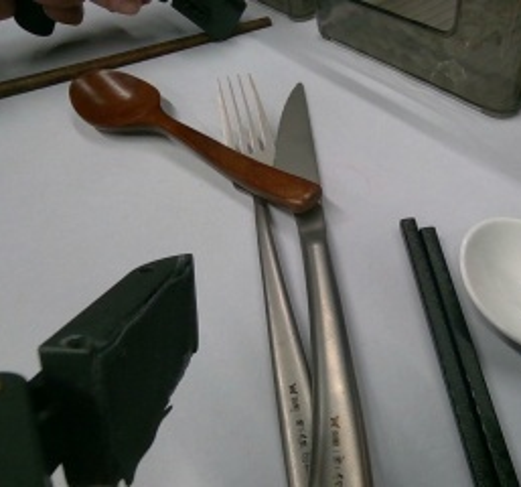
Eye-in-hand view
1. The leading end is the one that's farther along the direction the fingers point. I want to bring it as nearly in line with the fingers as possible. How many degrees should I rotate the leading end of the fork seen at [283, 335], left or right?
Turn it right by 15°.
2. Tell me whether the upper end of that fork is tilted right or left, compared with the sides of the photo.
Left.
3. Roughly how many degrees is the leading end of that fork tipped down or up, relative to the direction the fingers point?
Up by 31°.
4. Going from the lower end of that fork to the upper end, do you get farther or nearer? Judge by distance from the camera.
Farther.
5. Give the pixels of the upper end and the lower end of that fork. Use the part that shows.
[259, 201] and [310, 485]
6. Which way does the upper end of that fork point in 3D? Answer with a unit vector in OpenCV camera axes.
(-0.12, -0.73, 0.67)
